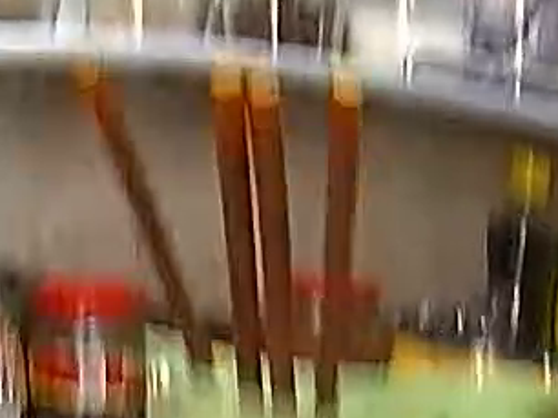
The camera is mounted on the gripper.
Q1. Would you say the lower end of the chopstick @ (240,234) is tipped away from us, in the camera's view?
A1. yes

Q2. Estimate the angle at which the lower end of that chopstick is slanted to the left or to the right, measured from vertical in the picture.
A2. 5° right

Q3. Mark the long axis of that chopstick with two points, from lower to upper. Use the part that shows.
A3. (252,406) and (223,64)

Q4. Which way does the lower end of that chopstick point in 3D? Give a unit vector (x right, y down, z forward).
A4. (0.02, 0.82, 0.57)

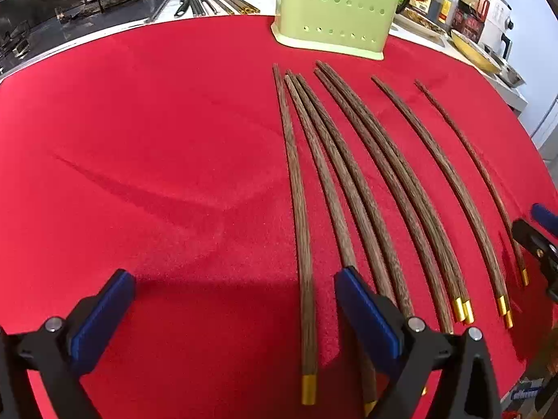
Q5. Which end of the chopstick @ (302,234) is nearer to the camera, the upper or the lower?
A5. lower

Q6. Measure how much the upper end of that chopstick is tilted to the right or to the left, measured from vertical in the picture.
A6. 6° left

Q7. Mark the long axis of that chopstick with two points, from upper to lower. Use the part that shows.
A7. (274,64) and (308,405)

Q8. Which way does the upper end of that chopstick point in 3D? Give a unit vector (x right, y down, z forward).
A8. (-0.07, -0.88, 0.47)

